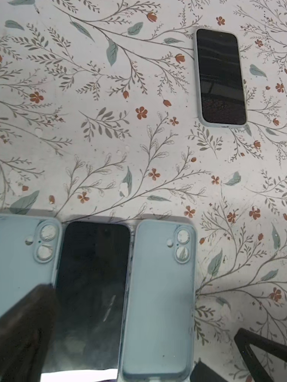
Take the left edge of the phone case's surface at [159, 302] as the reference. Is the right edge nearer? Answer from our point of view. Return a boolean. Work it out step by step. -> Normal (right, down, forward): x=0.15, y=-0.15, z=-0.98
Result: false
